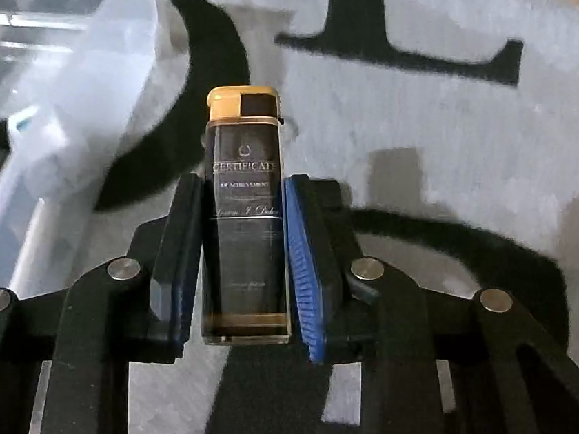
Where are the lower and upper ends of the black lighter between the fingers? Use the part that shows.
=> (x=249, y=343) and (x=239, y=85)
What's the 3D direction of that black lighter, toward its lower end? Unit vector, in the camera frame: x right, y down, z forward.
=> x=0.08, y=0.97, z=-0.24
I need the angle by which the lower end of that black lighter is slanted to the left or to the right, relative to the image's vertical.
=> right by 2°
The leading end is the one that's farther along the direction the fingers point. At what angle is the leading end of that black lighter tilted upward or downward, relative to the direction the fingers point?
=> up by 43°
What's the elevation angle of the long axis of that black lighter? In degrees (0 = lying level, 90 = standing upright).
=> 11°
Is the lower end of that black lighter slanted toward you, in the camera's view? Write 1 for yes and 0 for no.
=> 1
